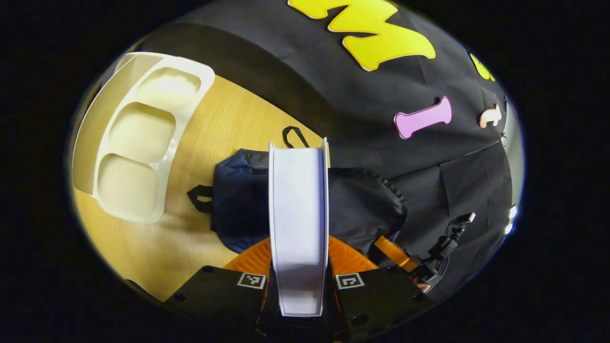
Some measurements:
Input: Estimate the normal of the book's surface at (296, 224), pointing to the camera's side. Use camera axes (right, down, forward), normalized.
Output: [0.01, -0.17, -0.99]
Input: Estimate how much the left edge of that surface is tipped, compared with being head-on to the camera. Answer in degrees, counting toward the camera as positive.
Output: -3
